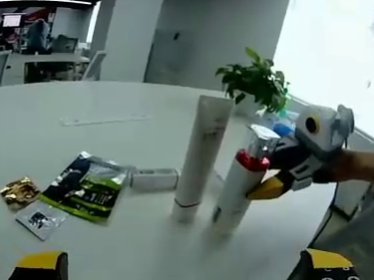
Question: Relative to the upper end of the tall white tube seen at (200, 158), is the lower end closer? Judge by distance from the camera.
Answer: No.

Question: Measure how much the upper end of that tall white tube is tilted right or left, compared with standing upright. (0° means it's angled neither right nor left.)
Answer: 1 degree right.

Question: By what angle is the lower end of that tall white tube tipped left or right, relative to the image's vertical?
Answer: 18 degrees left.

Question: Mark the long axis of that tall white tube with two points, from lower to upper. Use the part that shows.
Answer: (179, 220) and (219, 96)

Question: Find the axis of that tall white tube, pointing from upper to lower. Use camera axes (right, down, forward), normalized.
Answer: [-0.26, 0.90, 0.36]

